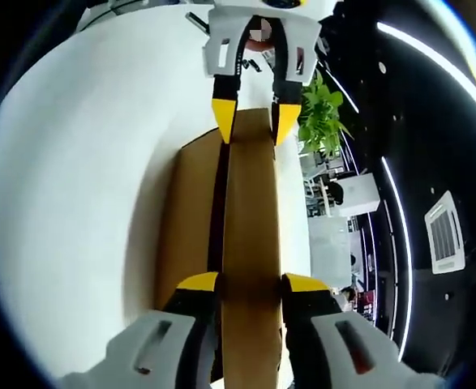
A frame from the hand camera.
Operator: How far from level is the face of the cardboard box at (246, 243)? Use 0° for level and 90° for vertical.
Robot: 65 degrees
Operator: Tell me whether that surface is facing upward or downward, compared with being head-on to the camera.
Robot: Up
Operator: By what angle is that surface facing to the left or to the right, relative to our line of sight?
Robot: Left by 8 degrees
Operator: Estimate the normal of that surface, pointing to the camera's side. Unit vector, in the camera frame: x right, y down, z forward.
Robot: [-0.17, -0.49, -0.86]
